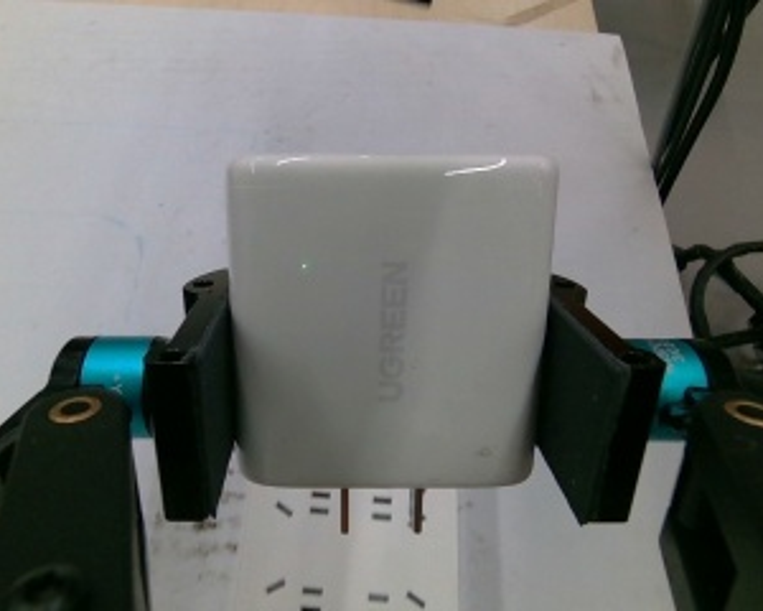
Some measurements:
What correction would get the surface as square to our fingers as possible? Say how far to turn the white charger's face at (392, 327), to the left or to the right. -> turn it 2 deg right
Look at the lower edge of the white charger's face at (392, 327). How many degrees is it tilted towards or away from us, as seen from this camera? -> 16 deg away
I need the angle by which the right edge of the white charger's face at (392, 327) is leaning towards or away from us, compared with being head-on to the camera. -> 5 deg away
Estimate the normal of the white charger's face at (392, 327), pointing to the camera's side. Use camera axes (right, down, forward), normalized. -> x=0.06, y=0.23, z=-0.97
